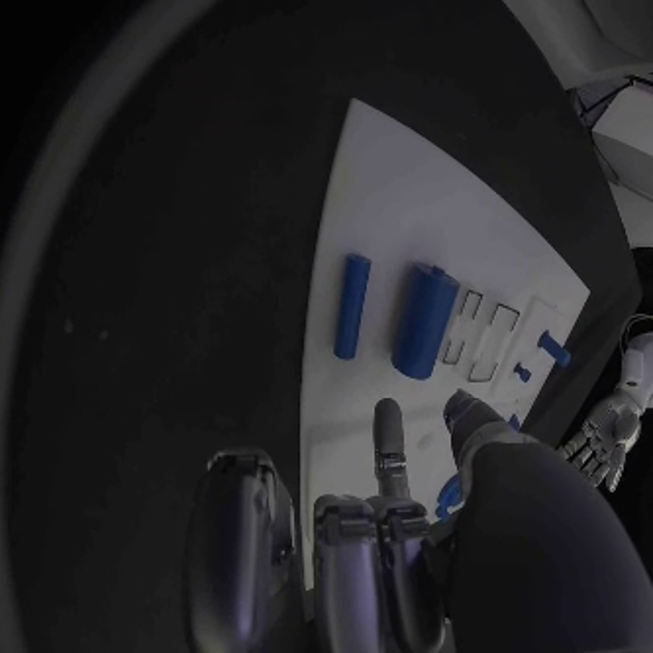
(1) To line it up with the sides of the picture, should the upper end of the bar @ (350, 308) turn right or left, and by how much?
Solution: turn it 9 deg left
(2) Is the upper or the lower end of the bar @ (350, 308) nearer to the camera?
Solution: upper
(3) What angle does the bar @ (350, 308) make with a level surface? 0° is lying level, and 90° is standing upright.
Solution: 1 deg
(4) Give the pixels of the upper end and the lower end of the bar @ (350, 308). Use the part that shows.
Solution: (359, 256) and (343, 359)
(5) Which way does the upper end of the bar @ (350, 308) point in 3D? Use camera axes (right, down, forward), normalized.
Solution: x=0.10, y=-0.92, z=-0.38
